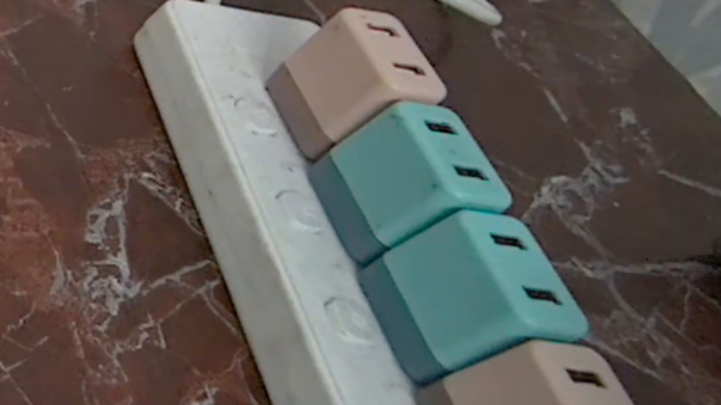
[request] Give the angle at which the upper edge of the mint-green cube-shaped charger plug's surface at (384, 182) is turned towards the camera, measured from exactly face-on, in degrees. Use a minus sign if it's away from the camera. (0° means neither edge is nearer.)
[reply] -7
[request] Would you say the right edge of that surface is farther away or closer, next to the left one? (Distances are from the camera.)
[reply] Closer.
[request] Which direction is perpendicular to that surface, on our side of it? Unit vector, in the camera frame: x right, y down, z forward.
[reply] x=-0.68, y=-0.09, z=-0.73
